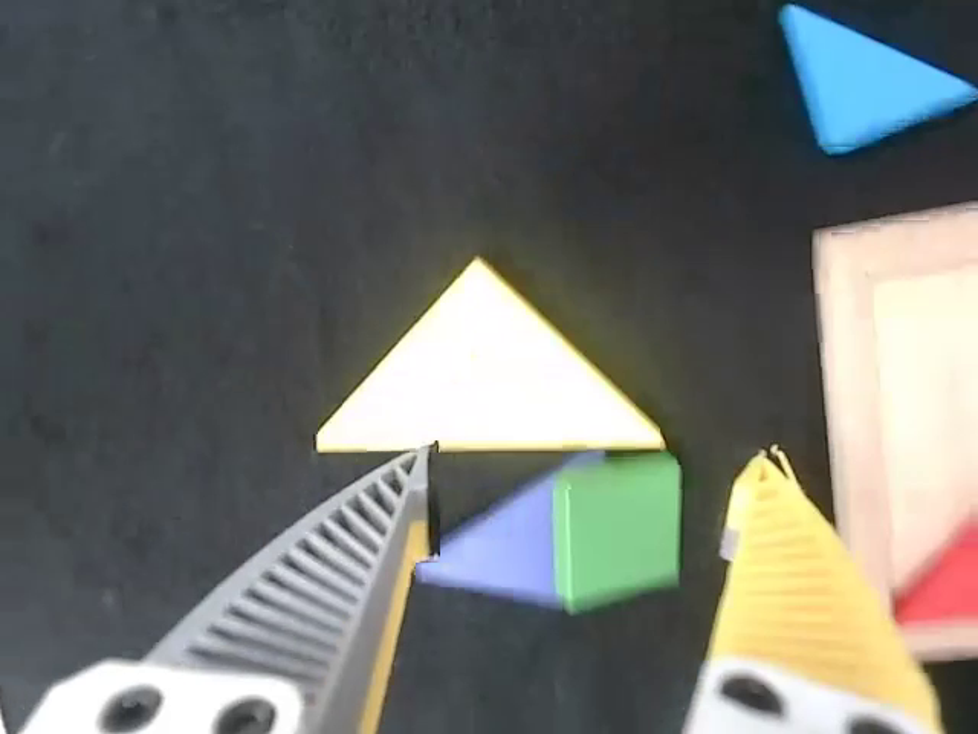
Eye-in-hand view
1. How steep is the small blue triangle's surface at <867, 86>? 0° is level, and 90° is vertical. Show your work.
Normal (right, down, forward): (-0.04, 0.29, -0.95)
Up: (-0.06, 0.29, -0.96)
Result: 1°
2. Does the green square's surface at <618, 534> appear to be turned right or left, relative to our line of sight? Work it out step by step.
Normal (right, down, forward): (0.17, 0.22, -0.96)
Result: right
